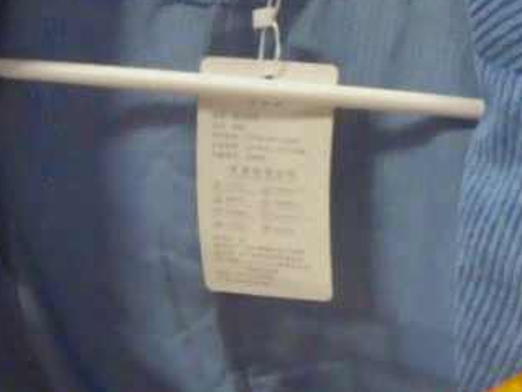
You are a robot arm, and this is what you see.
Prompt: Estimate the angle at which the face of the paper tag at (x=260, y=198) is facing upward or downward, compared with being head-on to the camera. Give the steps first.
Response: Normal (right, down, forward): [-0.21, 0.27, -0.94]
Result: 16° down

